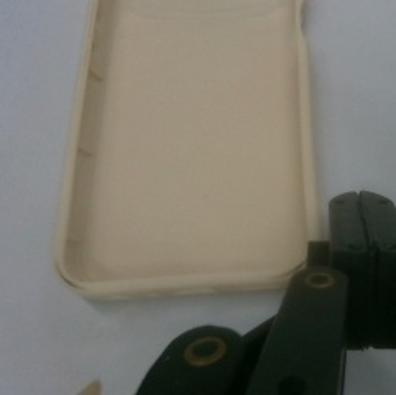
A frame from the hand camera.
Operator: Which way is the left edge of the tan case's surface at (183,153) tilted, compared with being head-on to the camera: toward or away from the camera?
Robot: Away from the camera.
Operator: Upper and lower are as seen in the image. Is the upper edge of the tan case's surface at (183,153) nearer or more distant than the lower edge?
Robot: More distant.
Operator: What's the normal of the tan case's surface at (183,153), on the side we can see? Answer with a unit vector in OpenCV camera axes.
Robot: [-0.32, -0.32, -0.89]
